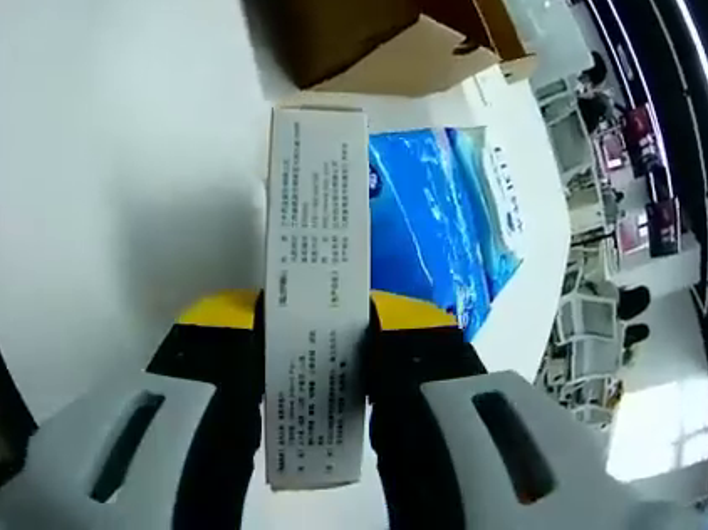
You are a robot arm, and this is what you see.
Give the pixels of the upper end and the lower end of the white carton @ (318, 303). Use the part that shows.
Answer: (313, 109) and (319, 490)
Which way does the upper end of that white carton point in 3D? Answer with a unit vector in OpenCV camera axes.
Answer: (-0.04, -1.00, -0.03)
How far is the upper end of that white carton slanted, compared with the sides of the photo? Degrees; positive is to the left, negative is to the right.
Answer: 1
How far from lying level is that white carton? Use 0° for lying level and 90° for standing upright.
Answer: 4 degrees
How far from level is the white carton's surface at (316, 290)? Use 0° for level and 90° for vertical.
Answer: 37 degrees
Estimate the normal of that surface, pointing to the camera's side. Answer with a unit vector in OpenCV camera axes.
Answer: (0.19, 0.02, -0.98)
